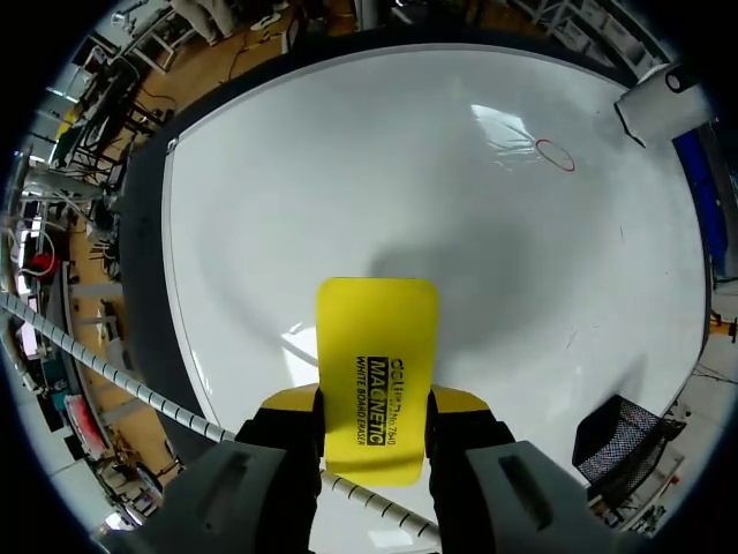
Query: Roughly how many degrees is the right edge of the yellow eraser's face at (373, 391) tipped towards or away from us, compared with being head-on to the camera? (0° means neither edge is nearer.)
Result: towards by 2 deg
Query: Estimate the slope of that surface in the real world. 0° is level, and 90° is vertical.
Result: 3 deg
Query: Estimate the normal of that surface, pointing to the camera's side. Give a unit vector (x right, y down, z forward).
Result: (-0.05, -0.04, -1.00)
